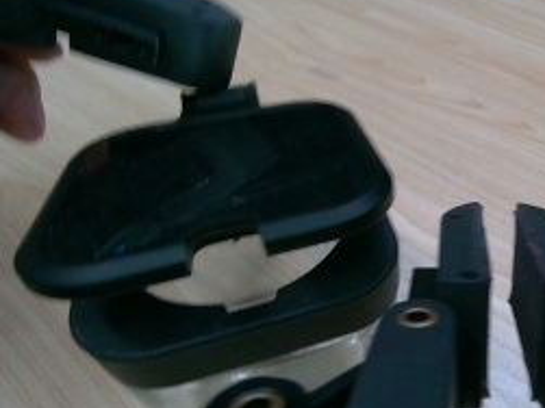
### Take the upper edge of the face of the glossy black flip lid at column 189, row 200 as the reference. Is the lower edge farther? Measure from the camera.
no

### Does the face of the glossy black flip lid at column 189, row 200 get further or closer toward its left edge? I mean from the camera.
further

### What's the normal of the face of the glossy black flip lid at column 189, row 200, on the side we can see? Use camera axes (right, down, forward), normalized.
(-0.21, -0.78, -0.58)

